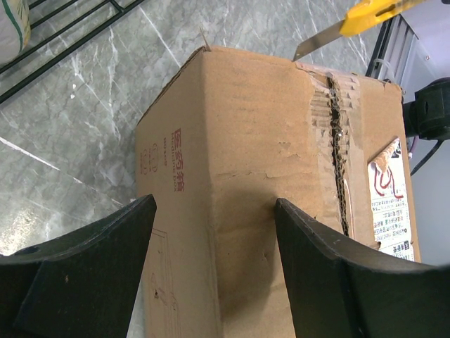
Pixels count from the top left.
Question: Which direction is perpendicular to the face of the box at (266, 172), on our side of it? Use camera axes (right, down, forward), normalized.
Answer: [0.48, -0.10, -0.87]

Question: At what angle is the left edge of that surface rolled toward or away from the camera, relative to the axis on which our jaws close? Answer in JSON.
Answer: {"direction": "toward", "degrees": 29}

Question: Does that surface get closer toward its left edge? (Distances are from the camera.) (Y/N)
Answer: Y

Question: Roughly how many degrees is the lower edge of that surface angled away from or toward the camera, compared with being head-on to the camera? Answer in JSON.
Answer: {"direction": "toward", "degrees": 6}

